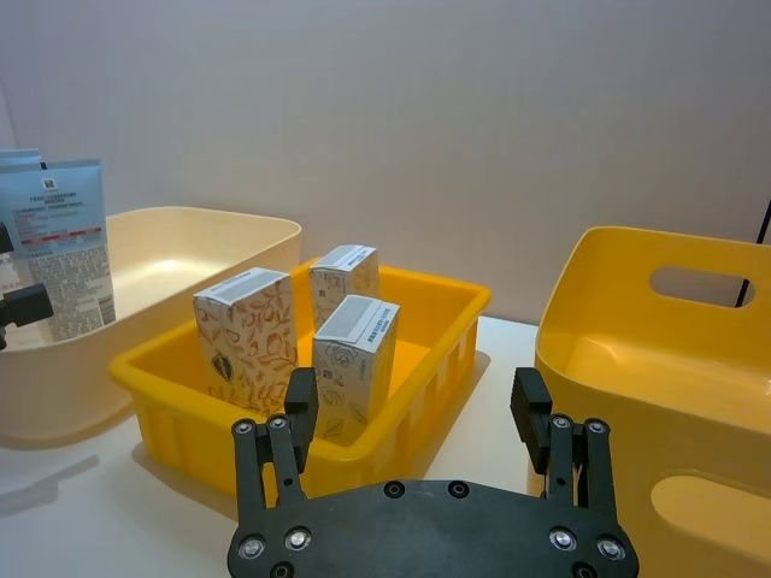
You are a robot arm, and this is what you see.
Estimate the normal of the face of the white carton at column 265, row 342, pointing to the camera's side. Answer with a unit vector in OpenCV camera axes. x=0.88, y=0.16, z=-0.45
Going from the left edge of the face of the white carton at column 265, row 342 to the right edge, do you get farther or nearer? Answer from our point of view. Farther
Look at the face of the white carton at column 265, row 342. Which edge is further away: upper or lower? Lower
